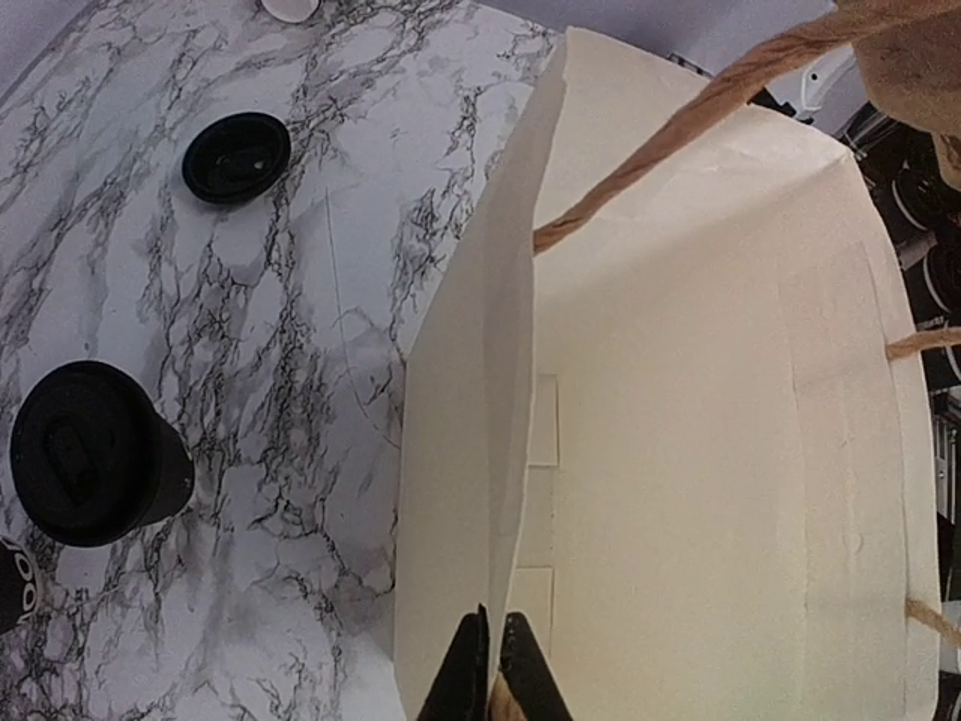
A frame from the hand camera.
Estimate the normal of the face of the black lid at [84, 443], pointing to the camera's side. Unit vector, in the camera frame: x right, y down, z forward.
x=0.23, y=-0.32, z=-0.92

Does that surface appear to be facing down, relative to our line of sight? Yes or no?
No.

